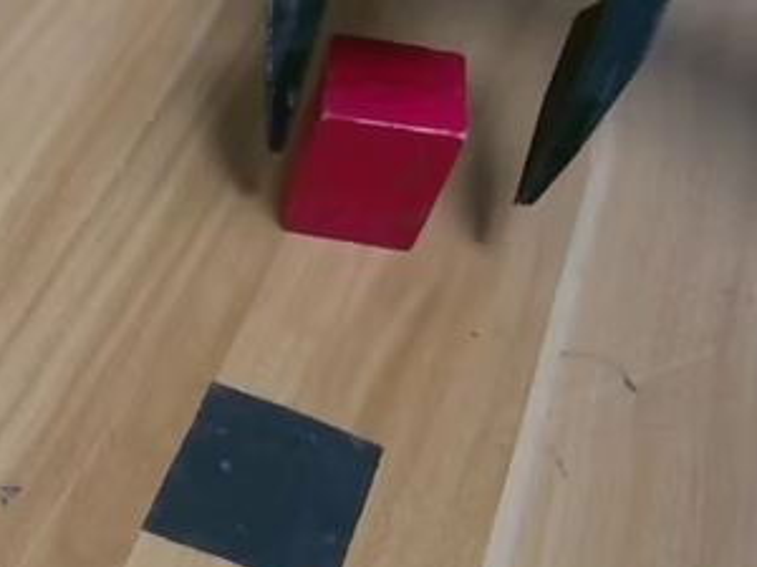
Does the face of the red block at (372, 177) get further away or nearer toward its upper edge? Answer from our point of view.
Nearer.
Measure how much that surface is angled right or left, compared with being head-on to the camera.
Right by 2 deg.
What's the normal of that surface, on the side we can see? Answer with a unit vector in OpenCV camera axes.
[0.02, 0.66, -0.75]
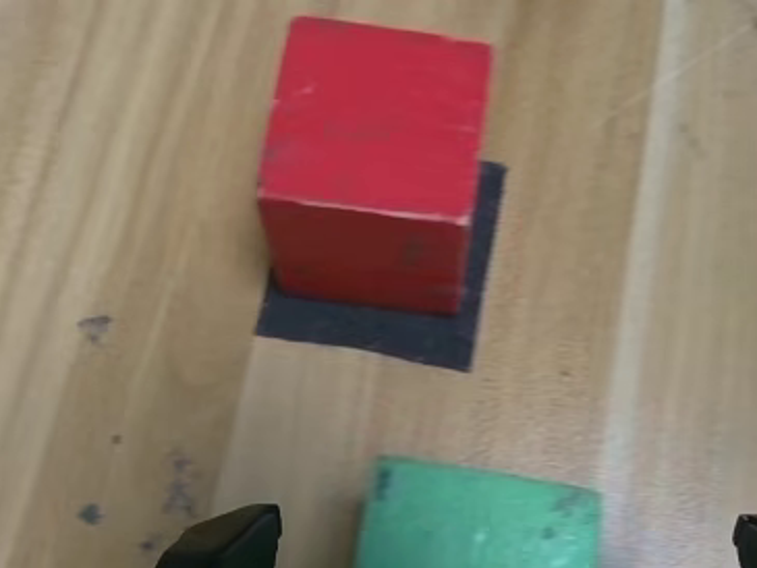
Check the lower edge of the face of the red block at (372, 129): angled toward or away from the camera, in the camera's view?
Toward.
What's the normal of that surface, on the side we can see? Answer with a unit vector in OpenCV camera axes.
[-0.08, -0.43, -0.90]
